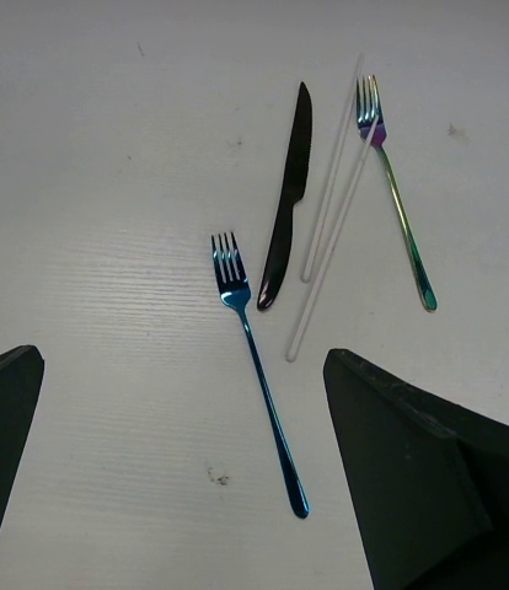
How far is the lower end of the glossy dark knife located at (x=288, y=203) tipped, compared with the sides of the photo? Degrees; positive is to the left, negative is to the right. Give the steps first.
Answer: Ends: lower (x=266, y=311); upper (x=311, y=84)
Result: 11
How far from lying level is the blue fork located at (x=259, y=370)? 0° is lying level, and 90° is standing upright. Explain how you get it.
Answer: Ends: upper (x=218, y=234); lower (x=303, y=518)
Axis, lower to upper (right, down, forward): (-0.29, -0.93, 0.22)
Up: (0.12, -0.29, -0.95)
Result: 1 degree.
